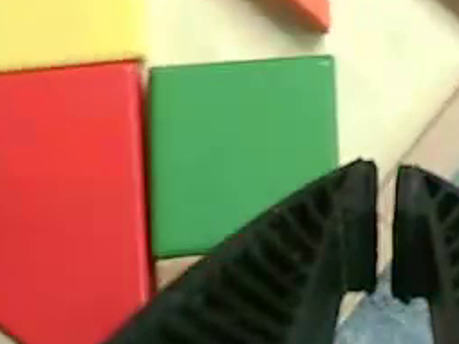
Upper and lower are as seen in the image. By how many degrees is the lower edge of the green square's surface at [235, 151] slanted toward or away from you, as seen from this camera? away by 3°
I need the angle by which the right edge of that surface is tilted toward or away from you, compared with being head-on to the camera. toward by 2°
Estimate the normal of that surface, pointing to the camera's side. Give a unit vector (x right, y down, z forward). (-0.05, 0.08, -1.00)
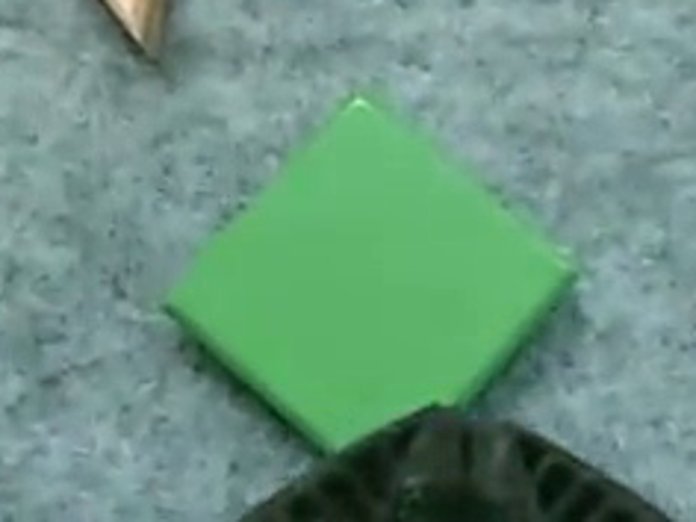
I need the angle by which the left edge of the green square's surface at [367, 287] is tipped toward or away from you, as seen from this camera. away by 7°
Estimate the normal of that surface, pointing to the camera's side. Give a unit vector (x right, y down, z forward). (-0.13, -0.13, -0.98)
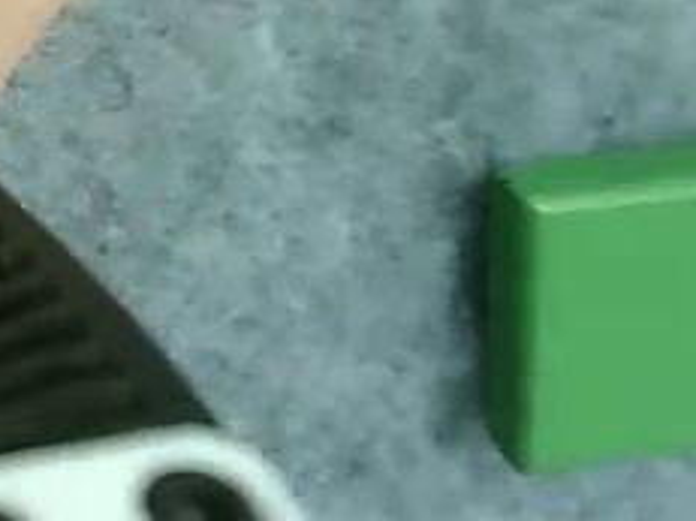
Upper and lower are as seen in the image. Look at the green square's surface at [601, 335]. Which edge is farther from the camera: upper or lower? lower
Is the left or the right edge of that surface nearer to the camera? left
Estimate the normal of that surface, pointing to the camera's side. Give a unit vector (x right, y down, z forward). (0.37, 0.48, -0.79)
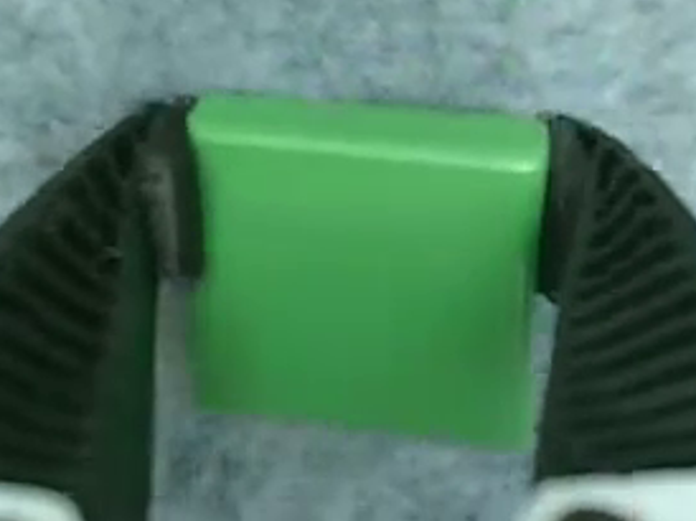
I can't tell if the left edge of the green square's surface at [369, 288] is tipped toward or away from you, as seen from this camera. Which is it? away
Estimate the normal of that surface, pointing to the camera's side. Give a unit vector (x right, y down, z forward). (-0.14, 0.58, -0.80)
